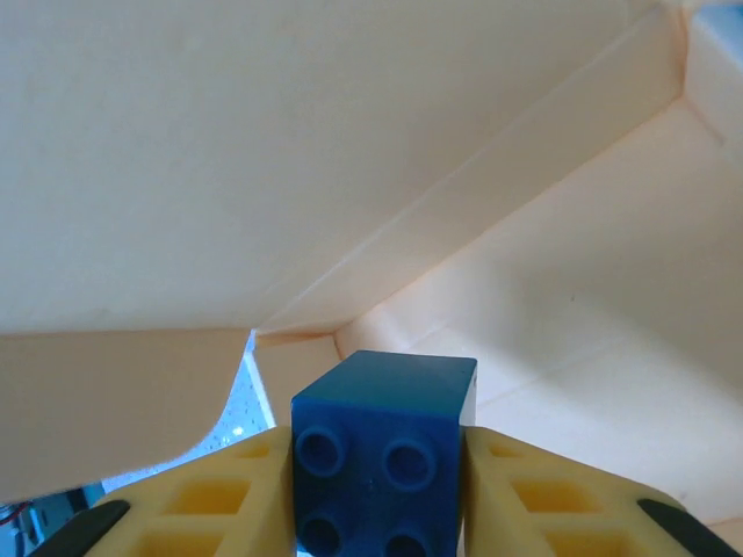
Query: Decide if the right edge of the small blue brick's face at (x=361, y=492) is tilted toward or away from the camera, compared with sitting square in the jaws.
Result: Toward.
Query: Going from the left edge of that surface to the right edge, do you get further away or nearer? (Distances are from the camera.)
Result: Nearer.
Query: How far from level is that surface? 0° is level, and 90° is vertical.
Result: 25°.
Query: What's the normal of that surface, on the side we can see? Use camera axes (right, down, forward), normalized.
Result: [-0.23, 0.06, -0.97]
